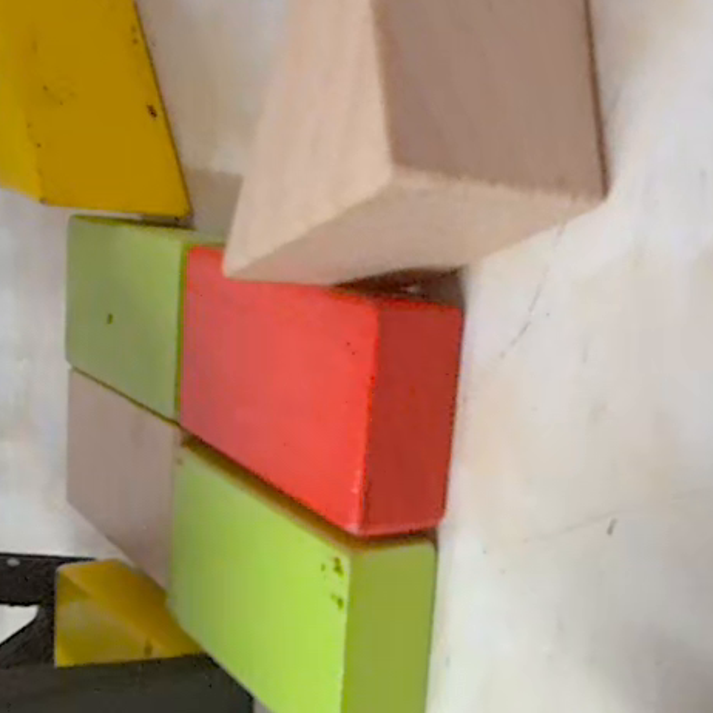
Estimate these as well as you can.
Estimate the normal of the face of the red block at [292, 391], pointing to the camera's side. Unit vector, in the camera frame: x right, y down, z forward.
(-0.85, 0.02, -0.53)
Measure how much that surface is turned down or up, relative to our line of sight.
4 degrees down.
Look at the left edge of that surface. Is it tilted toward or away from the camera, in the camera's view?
Away from the camera.
